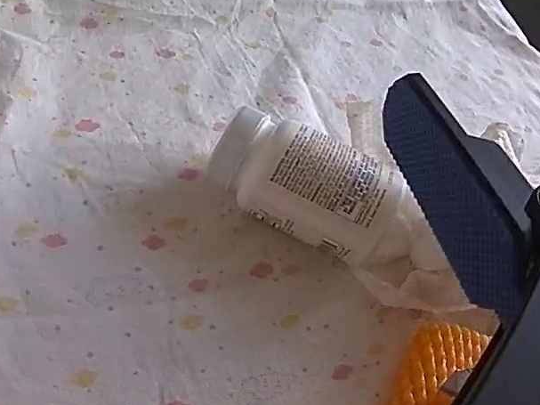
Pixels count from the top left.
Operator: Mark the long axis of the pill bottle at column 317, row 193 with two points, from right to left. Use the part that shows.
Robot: column 415, row 244 and column 220, row 137
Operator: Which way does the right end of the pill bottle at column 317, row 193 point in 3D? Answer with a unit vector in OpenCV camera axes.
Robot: (0.85, 0.52, -0.02)
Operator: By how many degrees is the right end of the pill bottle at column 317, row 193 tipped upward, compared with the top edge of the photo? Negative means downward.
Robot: -29
